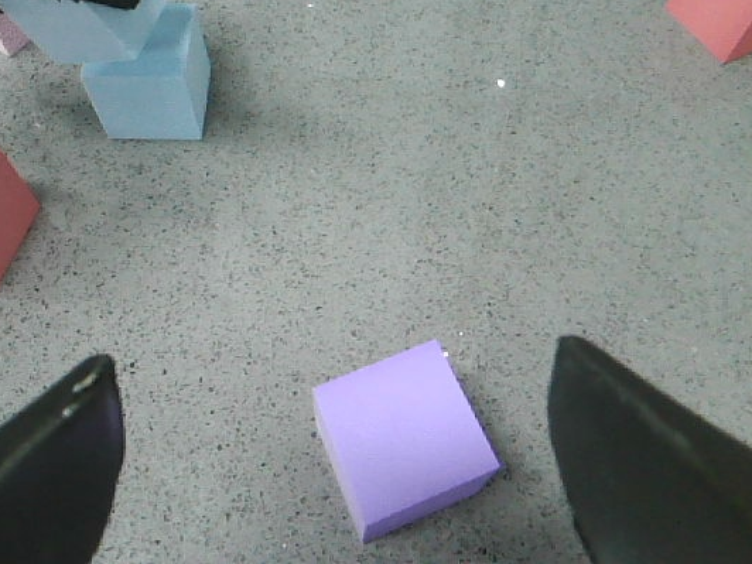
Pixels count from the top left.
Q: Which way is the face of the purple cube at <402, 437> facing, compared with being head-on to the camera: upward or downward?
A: Upward
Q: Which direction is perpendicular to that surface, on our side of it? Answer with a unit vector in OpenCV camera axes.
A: x=0.05, y=-0.42, z=-0.91
